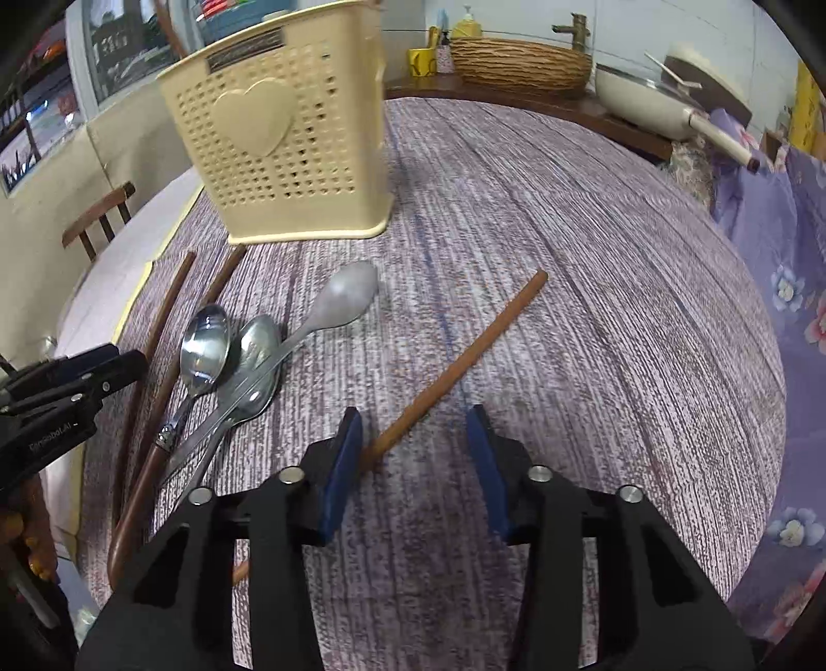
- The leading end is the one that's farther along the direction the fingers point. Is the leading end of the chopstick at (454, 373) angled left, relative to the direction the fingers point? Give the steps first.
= Ends: upper (546, 272); lower (357, 468)
Axis, lower to upper (right, down, forward): [0.69, -0.61, 0.40]
Fingers: [0.00, -0.26, 0.97]
Result: No.
